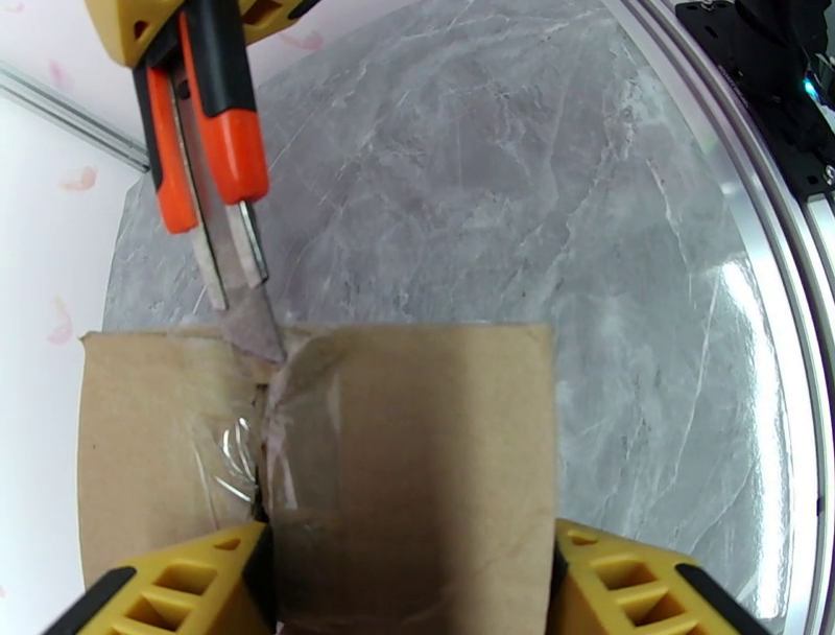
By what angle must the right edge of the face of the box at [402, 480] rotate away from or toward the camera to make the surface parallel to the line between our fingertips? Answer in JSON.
{"turn": "away", "degrees": 12}
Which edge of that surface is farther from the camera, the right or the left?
left
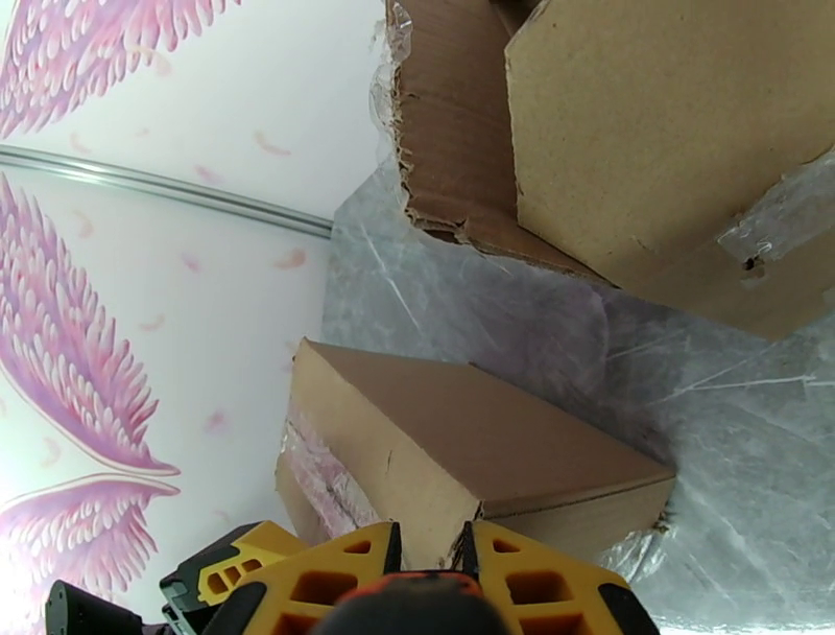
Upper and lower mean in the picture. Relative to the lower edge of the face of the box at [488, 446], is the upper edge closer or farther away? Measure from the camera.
farther away
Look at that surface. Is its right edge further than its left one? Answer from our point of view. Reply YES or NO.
YES
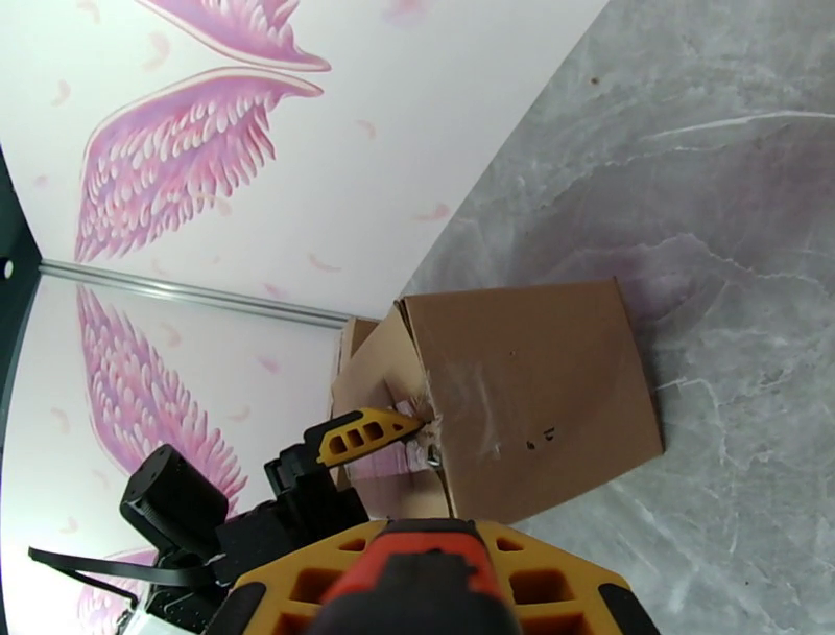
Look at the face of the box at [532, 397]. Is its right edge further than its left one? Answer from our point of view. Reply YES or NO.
YES
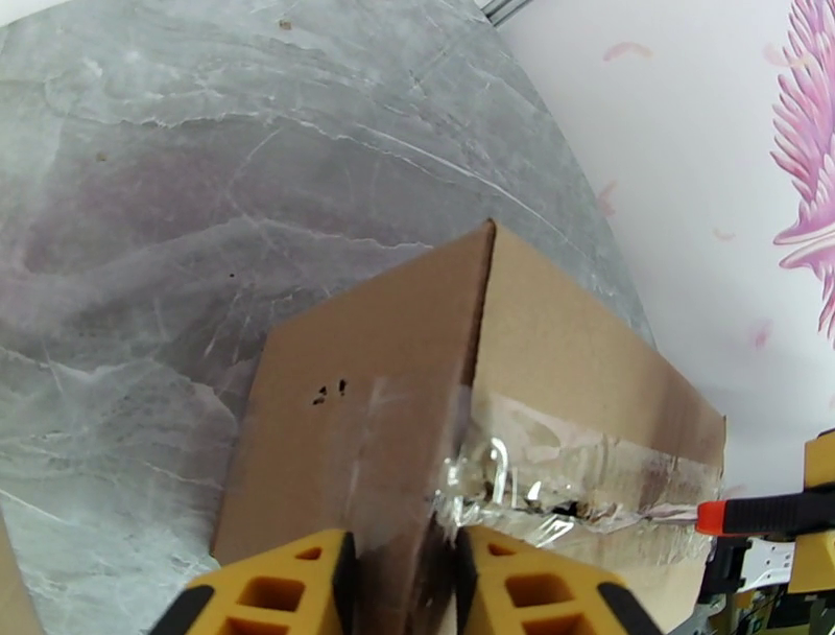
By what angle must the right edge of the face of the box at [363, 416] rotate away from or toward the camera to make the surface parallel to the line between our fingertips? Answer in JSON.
{"turn": "away", "degrees": 52}
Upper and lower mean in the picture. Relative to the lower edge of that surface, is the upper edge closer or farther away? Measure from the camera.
farther away
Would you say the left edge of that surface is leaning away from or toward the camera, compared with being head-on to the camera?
away
